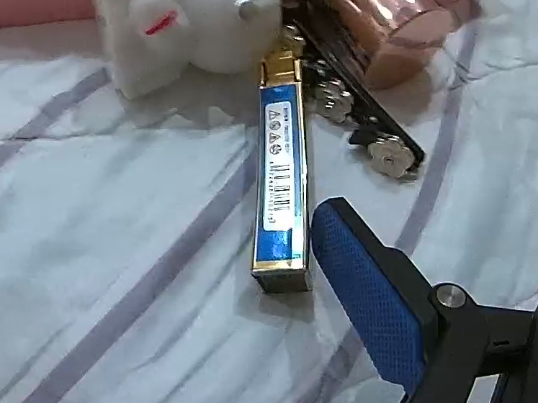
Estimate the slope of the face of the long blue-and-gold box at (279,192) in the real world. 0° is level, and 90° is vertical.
14°
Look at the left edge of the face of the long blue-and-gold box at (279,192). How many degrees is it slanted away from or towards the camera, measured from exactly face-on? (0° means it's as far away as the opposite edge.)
1° away
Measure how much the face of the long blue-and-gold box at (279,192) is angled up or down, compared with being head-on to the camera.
30° up
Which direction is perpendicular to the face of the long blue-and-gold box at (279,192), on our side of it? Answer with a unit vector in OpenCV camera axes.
x=-0.03, y=-0.49, z=-0.87
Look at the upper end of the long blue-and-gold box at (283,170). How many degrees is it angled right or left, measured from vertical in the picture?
1° left
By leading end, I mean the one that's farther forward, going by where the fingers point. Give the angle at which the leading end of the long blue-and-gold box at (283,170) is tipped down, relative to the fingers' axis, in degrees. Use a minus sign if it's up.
-31
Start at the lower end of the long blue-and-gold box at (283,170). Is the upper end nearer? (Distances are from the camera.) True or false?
False
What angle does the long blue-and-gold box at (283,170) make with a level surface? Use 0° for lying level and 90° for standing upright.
2°
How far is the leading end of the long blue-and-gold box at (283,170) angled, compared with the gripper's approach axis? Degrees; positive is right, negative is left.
13
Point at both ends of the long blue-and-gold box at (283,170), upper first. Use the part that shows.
(277,48) and (281,291)
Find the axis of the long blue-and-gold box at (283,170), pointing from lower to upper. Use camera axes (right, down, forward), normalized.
x=0.00, y=-0.87, z=0.49
